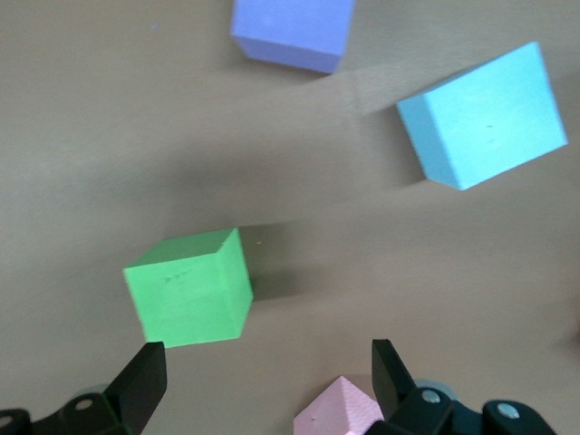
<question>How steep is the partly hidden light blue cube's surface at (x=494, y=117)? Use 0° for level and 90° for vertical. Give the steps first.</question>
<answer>Normal (right, down, forward): [-0.07, 0.23, -0.97]
Up: [-0.04, 0.23, -0.97]
Result: 2 deg</answer>
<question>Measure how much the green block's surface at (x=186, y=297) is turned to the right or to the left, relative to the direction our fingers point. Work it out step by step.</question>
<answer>Normal (right, down, forward): [-0.04, 0.23, -0.97]
Fingers: [0.00, -0.11, 0.99]
Result: to the left by 3 deg</answer>
